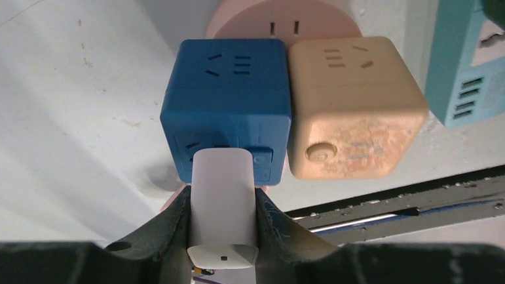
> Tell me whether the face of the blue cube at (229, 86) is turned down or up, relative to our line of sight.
up
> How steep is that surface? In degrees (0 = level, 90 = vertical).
84 degrees
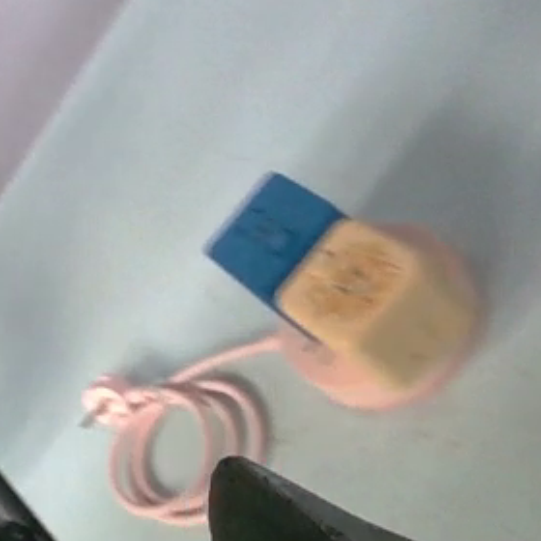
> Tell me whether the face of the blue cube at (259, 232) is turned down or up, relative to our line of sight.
up
